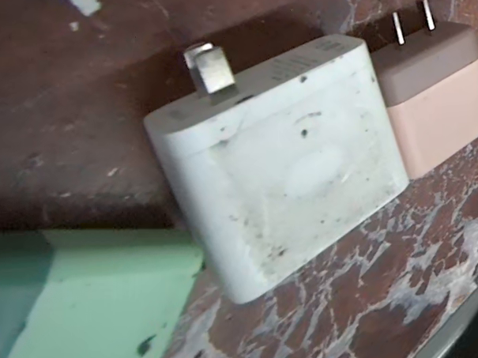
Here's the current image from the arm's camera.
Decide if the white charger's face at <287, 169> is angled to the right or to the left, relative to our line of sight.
Right
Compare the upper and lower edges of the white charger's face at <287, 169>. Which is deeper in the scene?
Lower
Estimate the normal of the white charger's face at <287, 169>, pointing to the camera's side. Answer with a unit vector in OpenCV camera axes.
x=0.31, y=0.26, z=-0.91
